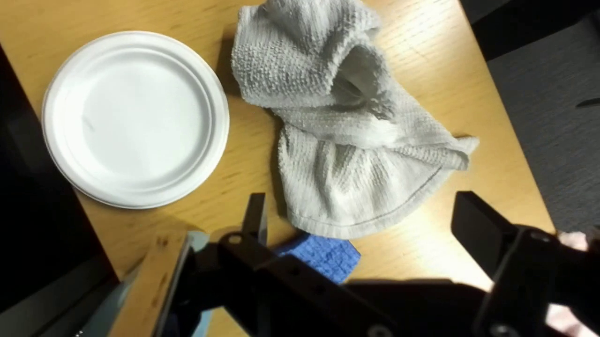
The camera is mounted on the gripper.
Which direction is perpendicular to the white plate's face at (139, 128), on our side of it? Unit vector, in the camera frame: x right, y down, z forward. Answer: [0.13, 0.02, -0.99]
